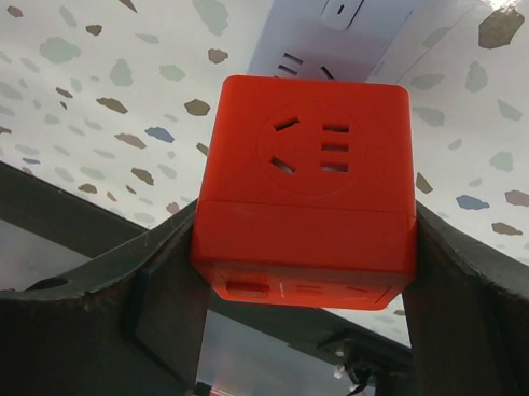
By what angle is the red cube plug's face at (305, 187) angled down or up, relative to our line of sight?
21° up.
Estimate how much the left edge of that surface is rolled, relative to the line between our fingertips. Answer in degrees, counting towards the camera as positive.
2
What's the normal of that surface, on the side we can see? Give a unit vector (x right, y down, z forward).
(-0.07, -0.33, -0.94)
